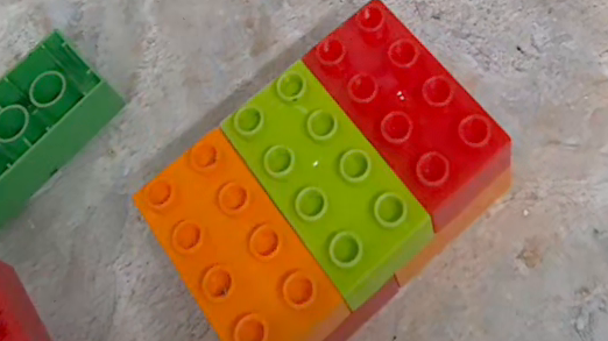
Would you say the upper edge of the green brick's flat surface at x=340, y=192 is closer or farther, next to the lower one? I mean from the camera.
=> Farther
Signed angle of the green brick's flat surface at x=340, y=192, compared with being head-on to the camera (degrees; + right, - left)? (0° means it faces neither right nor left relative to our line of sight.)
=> -13
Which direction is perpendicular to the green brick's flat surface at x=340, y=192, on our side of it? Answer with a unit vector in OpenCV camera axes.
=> x=-0.25, y=-0.33, z=-0.91
